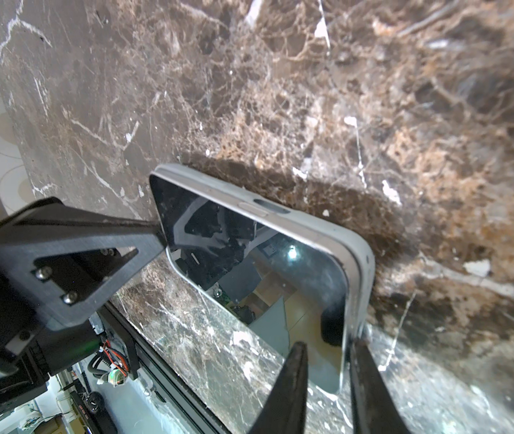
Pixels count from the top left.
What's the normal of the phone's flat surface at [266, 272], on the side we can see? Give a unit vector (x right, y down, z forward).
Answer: (-0.74, 0.30, -0.60)
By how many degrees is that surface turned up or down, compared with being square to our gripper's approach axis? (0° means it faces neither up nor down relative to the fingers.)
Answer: Up by 6°
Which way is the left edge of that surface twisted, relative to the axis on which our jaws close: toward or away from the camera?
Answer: Away
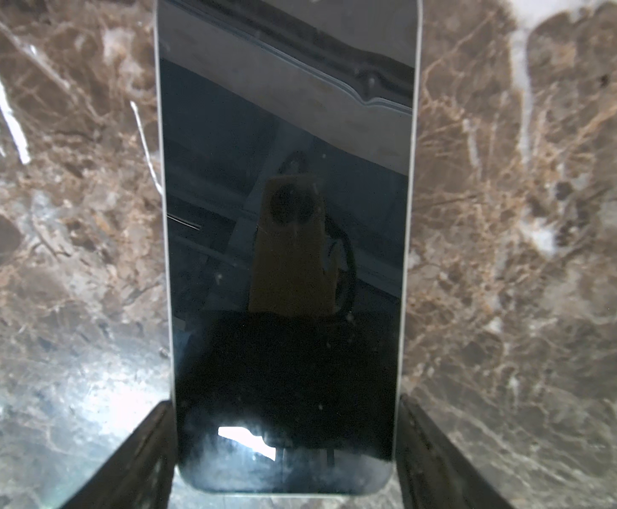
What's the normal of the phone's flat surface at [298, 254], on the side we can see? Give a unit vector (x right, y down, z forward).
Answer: (0.10, 0.10, -0.99)
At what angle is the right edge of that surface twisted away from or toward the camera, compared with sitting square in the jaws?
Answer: Away by 1°
